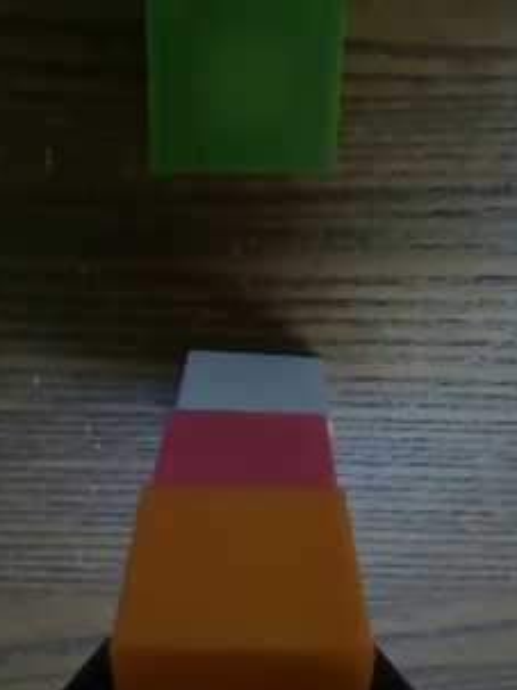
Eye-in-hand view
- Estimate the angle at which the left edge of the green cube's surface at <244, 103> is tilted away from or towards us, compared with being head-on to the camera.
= 0 degrees
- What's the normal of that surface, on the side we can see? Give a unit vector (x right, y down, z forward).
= [0.02, 0.32, -0.95]
